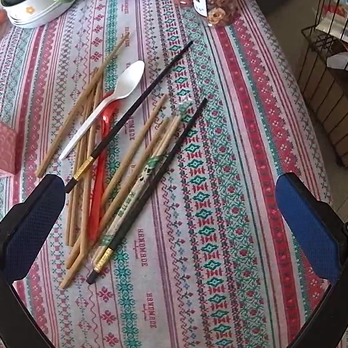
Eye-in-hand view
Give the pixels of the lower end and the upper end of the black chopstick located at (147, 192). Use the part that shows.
(87, 282) and (206, 98)
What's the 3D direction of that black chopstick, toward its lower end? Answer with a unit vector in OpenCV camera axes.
x=-0.52, y=0.85, z=-0.12
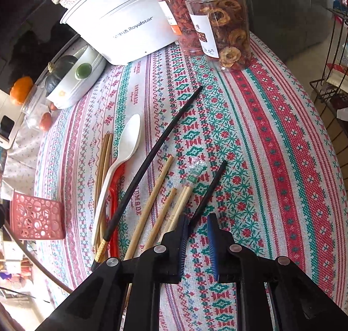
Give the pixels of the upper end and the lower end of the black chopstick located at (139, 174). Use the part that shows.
(202, 86) and (92, 271)
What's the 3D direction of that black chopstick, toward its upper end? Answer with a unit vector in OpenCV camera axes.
x=0.52, y=-0.84, z=0.13
